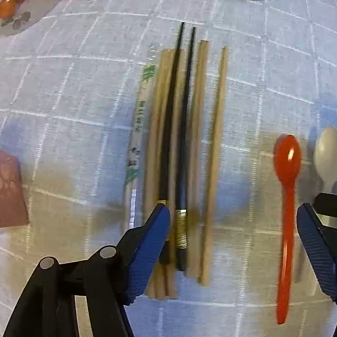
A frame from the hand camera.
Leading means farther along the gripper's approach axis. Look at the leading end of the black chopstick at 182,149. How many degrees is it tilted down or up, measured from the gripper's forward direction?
58° up
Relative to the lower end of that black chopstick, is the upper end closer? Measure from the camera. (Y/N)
N
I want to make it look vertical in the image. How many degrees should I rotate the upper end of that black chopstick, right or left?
turn it 3° left
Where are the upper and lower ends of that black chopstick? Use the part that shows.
193,27 and 182,271
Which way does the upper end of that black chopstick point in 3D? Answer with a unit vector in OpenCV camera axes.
(0.05, -0.98, 0.20)
